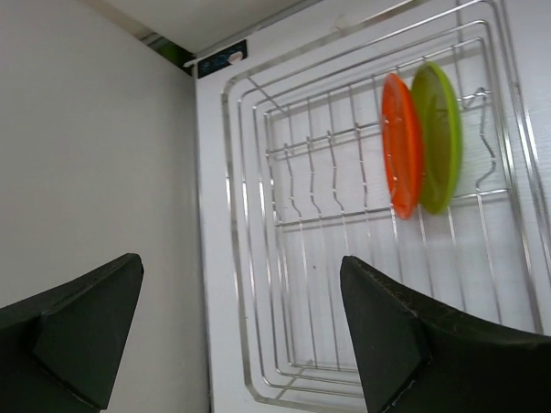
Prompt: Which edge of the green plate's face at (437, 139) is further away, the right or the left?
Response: The left edge.

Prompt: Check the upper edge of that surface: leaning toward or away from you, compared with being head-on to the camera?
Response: Toward.

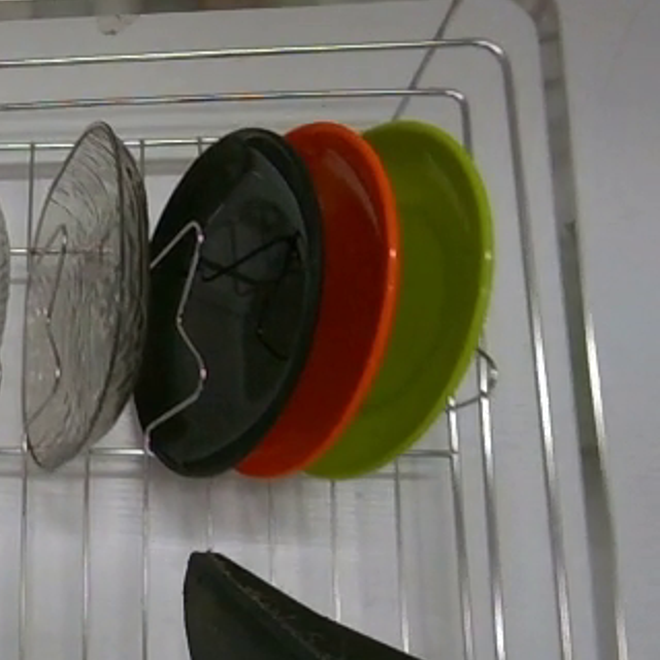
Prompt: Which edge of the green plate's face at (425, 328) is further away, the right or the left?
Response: The left edge.

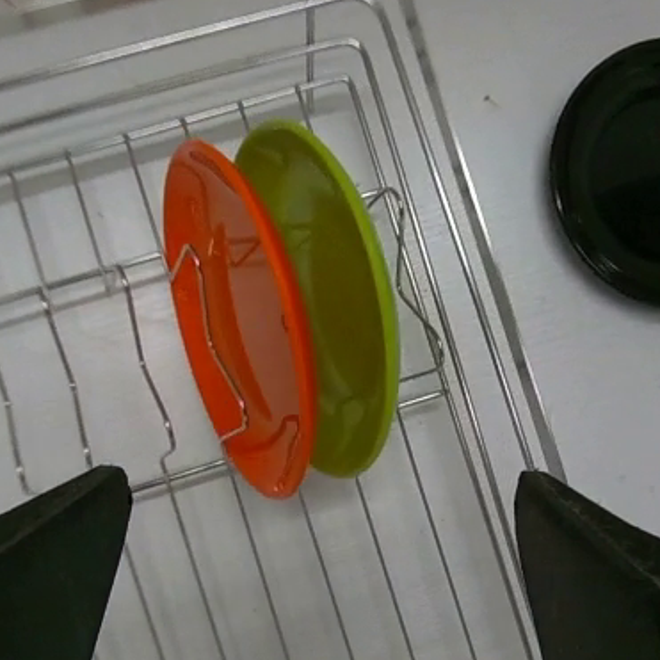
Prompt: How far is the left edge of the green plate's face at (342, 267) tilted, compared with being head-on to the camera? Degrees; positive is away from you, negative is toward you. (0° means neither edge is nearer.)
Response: 61

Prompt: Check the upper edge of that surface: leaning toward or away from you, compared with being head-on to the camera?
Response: Toward.

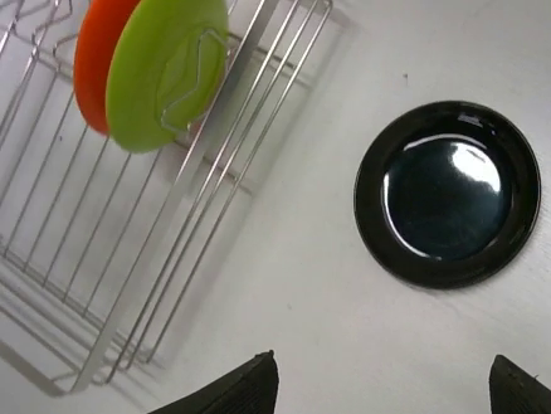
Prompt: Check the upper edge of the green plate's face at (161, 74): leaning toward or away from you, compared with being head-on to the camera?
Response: Toward.

